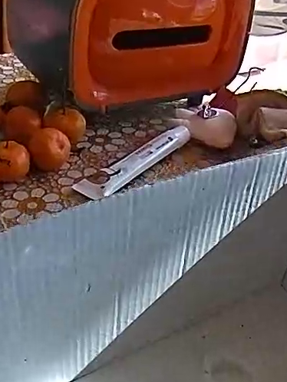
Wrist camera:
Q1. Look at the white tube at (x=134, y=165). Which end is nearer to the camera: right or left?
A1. Left

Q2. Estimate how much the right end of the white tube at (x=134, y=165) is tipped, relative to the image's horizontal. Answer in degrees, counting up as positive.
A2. 35

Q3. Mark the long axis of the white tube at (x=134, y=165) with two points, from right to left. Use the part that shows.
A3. (x=187, y=128) and (x=81, y=203)

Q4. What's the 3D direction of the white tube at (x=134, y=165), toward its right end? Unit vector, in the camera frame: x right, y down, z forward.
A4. x=0.62, y=-0.48, z=0.63

